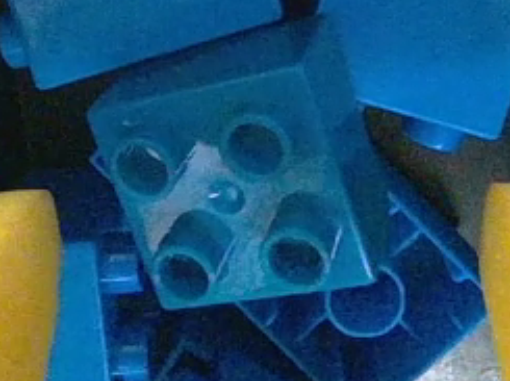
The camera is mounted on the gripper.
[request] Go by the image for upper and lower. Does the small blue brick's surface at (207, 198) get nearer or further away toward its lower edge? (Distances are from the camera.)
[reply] further away
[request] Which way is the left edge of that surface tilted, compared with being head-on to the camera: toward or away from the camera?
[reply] away
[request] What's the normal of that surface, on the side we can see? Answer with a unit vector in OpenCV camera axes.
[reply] (-0.12, 0.49, -0.86)
